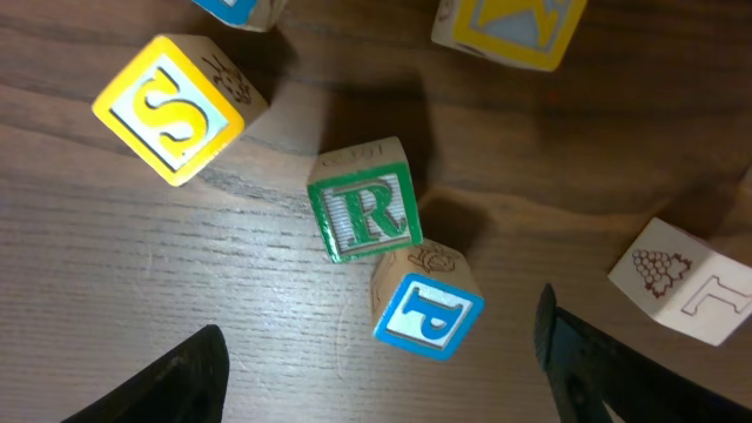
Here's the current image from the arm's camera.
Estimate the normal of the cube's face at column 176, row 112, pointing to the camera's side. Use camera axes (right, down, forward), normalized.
[0.04, 0.39, -0.92]
